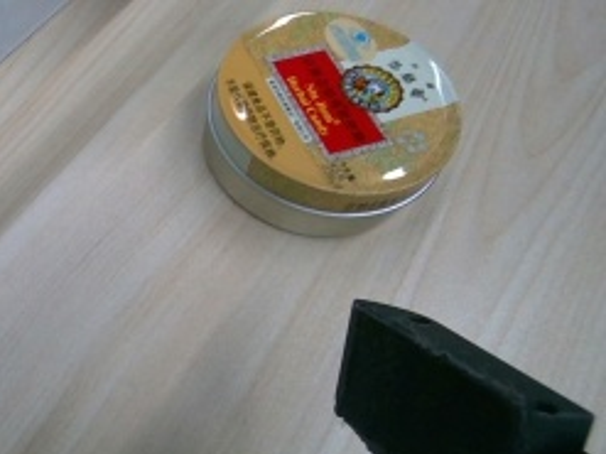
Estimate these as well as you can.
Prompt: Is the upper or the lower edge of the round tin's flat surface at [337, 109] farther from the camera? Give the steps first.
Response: Normal (right, down, forward): x=0.34, y=-0.50, z=-0.79
Result: upper

